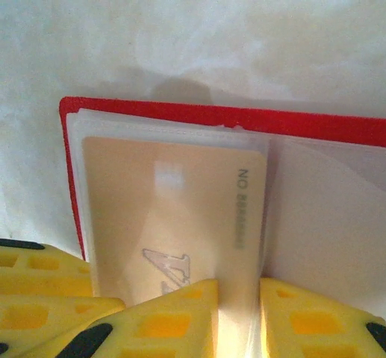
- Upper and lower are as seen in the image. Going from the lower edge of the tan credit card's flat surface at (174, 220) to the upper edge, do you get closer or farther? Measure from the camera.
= closer
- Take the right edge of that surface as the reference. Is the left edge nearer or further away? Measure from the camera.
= further away
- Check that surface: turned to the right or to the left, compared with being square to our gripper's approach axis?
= left
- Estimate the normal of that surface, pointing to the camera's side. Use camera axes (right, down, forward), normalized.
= [-0.44, 0.26, -0.86]
